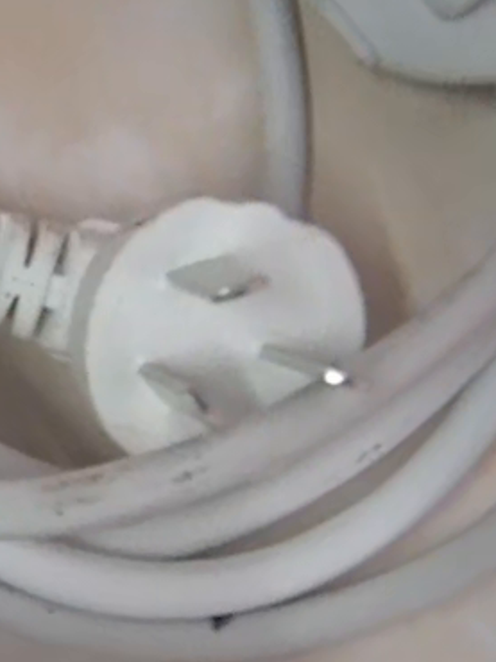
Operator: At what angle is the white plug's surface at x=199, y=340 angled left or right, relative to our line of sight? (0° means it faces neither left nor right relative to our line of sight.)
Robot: 18 degrees right.
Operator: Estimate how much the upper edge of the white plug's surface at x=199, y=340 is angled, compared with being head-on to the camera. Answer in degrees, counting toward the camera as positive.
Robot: 6
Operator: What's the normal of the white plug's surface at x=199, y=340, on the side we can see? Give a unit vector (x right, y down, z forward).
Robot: [0.35, 0.10, -0.93]
